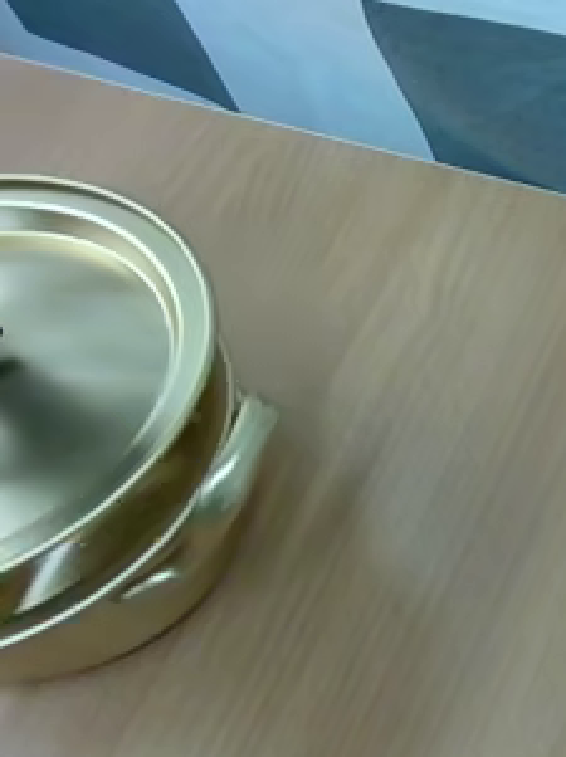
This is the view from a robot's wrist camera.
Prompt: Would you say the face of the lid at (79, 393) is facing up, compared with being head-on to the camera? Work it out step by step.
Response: Normal (right, down, forward): (-0.30, -0.58, -0.75)
Result: Yes.

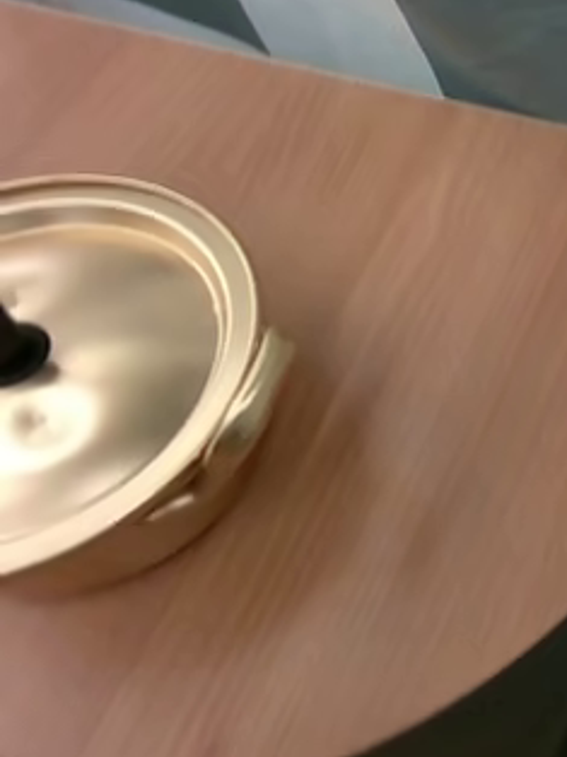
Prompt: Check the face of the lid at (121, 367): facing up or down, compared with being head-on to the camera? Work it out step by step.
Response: Normal (right, down, forward): (-0.27, -0.55, -0.79)
Result: Up.

